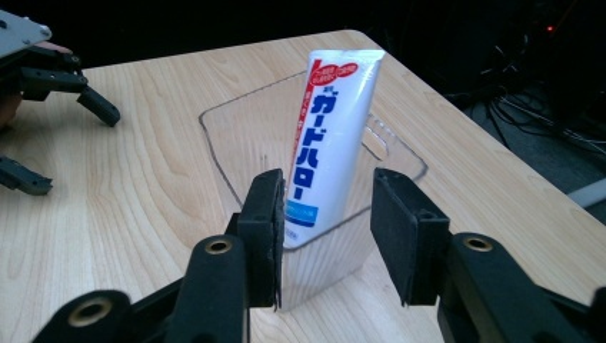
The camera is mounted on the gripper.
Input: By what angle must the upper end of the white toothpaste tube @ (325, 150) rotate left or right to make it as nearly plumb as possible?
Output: turn it 1 degree left
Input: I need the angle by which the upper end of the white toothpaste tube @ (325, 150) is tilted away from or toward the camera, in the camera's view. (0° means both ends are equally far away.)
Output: 8 degrees toward the camera
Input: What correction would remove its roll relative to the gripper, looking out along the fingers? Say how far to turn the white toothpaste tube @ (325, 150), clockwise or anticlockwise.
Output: turn it 11 degrees anticlockwise
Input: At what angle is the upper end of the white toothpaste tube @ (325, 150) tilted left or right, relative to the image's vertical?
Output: 13 degrees right
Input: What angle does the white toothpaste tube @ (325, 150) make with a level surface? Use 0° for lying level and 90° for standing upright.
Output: 53 degrees
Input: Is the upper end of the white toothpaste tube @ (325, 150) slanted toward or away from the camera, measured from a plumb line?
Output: away from the camera
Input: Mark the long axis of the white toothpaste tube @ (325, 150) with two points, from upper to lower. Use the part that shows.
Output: (349, 43) and (302, 252)
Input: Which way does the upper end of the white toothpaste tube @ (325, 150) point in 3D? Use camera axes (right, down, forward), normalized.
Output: [0.20, -0.96, -0.21]
